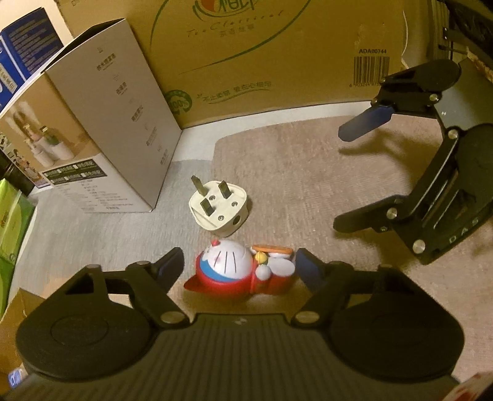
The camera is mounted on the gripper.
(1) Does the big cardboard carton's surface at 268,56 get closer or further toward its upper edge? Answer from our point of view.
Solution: closer
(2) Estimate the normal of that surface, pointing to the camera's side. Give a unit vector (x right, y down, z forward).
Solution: (0.01, 0.83, -0.56)
